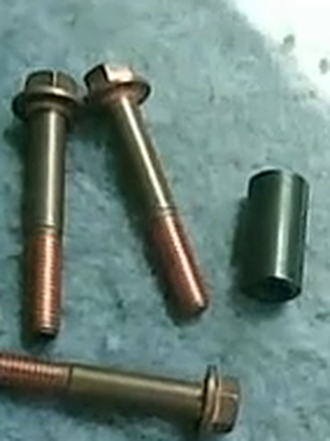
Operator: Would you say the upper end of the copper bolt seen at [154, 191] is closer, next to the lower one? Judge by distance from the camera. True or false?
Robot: false
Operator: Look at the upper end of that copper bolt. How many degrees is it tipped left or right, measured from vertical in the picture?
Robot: left by 19°
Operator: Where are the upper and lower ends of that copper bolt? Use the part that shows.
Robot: [109, 61] and [195, 314]
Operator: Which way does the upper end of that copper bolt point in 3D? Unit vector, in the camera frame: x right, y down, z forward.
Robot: (-0.31, -0.90, 0.30)
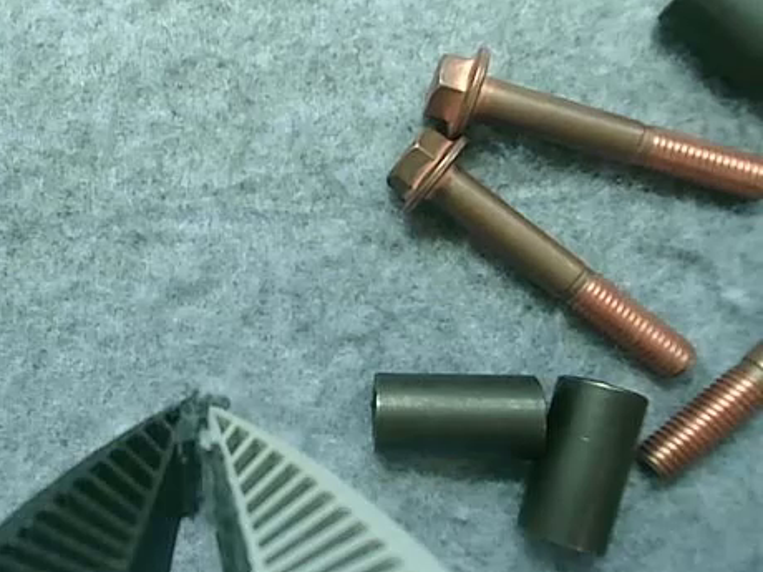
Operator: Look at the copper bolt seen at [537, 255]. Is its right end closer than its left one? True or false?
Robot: false
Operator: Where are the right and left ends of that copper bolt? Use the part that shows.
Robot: [685, 369] and [404, 154]
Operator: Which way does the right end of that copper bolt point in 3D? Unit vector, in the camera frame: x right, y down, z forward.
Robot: (0.78, 0.62, 0.07)
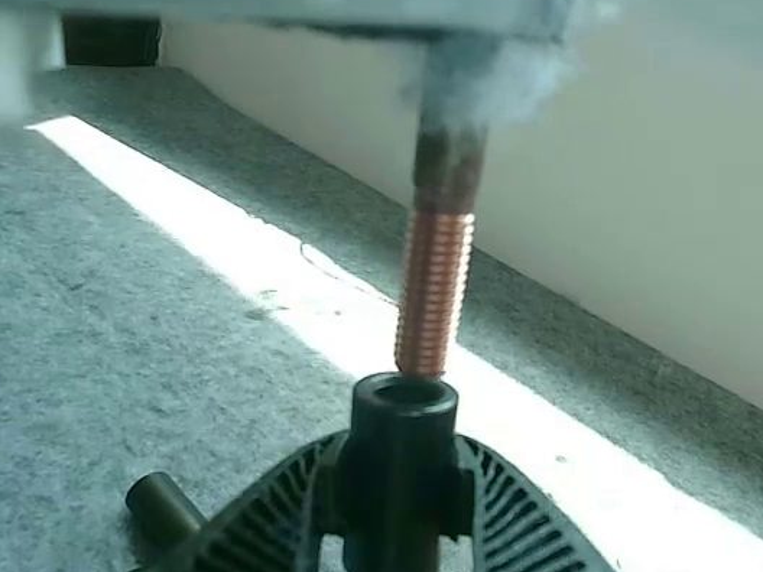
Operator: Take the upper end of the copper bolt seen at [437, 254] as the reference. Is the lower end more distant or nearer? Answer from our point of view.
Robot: more distant
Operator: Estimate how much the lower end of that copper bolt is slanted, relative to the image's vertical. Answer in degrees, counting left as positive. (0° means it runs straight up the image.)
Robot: 8
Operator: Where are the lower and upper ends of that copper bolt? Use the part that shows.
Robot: [421, 375] and [454, 127]
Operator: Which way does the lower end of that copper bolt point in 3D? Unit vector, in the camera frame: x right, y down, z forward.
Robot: (-0.08, 0.89, 0.45)
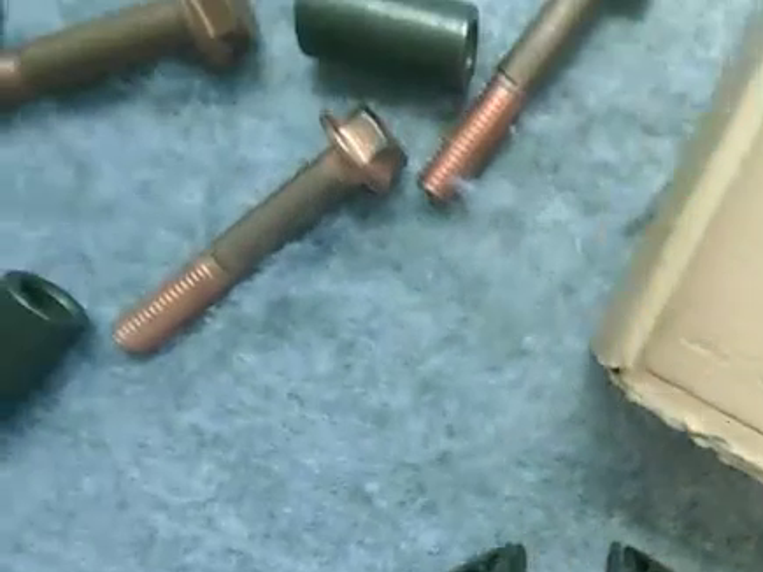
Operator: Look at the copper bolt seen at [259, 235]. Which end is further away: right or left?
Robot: left
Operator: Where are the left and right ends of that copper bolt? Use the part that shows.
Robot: [123, 349] and [386, 127]
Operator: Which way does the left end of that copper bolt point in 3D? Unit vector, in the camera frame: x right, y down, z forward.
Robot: (-0.75, 0.62, 0.23)
